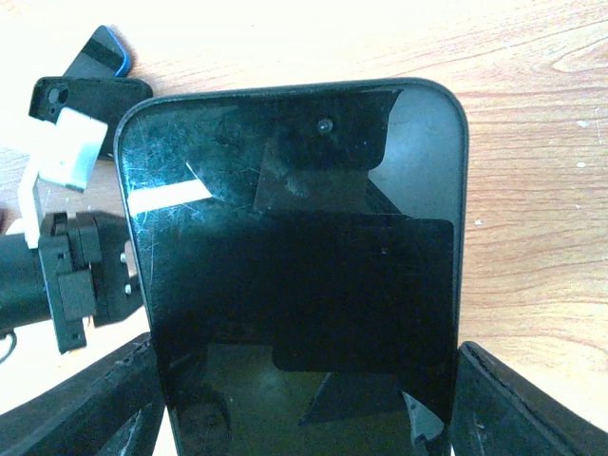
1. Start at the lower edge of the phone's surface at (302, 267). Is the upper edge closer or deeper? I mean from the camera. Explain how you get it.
Normal (right, down, forward): (-0.06, 0.20, -0.98)
Result: Closer
